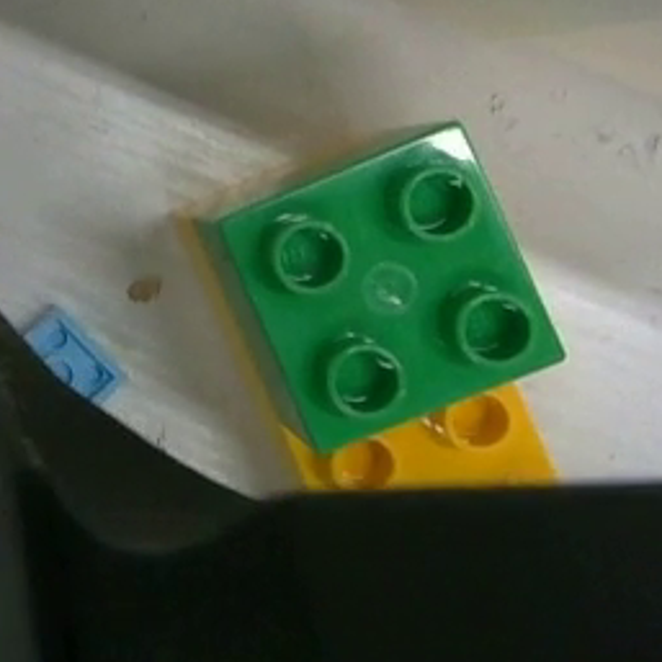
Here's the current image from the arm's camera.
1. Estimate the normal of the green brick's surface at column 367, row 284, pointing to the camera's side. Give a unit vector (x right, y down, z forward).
(0.27, 0.12, -0.96)
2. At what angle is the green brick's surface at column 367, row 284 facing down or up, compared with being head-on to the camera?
5° down
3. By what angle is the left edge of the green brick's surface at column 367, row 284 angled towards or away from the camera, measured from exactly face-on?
17° towards
